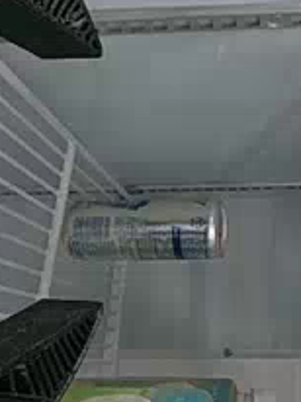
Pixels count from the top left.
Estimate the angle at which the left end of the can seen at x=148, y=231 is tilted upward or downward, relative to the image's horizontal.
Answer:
1° down.
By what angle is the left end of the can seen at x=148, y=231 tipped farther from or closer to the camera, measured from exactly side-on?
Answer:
18° farther.
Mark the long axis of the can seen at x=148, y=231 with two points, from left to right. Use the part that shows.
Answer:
x=63, y=233 and x=226, y=229
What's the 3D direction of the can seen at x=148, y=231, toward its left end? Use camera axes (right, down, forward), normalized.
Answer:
x=-0.96, y=0.02, z=0.29
